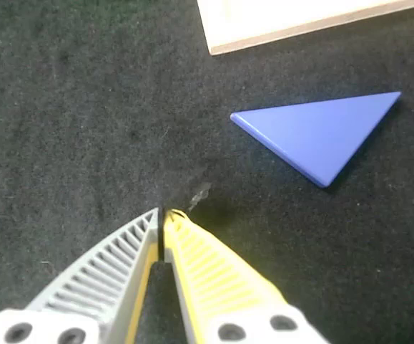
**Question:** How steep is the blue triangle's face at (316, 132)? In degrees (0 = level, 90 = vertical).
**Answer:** 2 deg

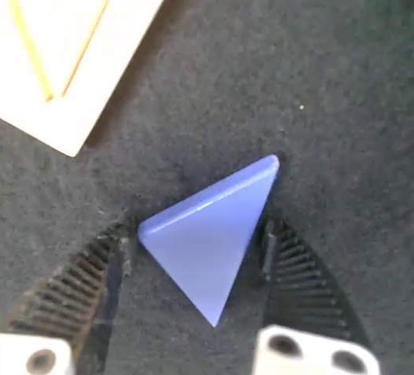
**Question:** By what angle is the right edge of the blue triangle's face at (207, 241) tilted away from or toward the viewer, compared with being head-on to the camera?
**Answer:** away from the viewer by 3 deg

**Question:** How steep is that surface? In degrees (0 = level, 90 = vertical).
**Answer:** 2 deg

